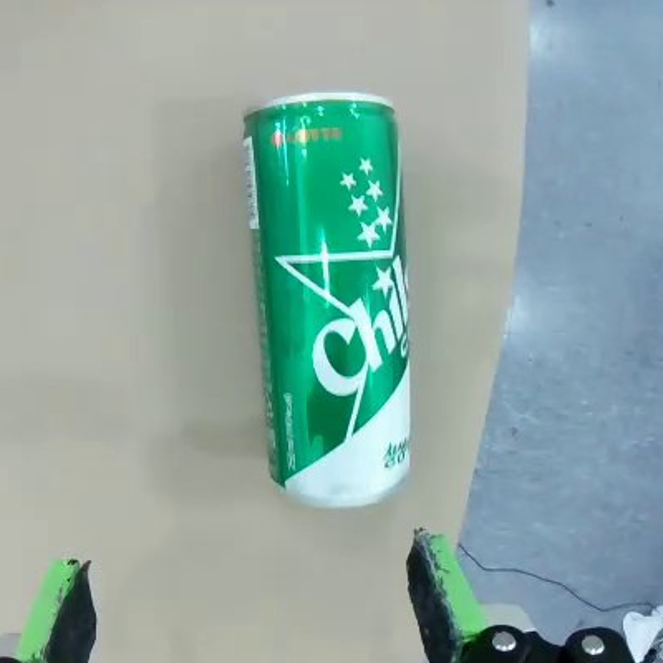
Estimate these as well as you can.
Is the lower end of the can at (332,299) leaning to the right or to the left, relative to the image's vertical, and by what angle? to the right by 4 degrees
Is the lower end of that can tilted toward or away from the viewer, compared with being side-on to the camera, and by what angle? away from the viewer by 6 degrees
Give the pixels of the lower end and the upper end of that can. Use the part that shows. (344,506) and (314,93)
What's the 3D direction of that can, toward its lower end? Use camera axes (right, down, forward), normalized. x=0.07, y=0.99, z=0.15
